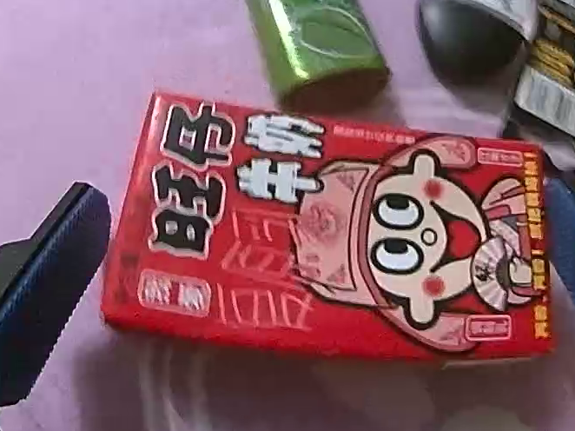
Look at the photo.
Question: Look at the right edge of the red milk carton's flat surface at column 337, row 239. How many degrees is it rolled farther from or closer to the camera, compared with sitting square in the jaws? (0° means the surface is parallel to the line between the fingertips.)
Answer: 5 deg farther

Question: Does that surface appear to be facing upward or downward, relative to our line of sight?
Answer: up

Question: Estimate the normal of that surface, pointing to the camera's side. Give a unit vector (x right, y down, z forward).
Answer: x=0.04, y=-0.21, z=-0.98

